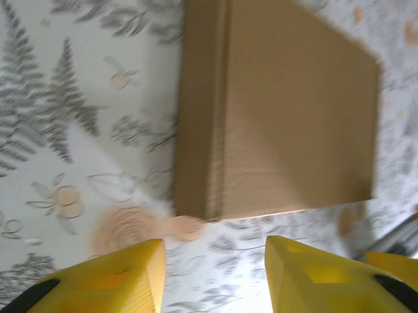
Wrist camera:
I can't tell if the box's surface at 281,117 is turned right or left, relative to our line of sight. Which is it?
right
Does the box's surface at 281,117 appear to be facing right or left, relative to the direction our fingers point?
right
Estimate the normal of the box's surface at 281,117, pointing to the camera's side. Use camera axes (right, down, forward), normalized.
(0.60, 0.02, -0.80)
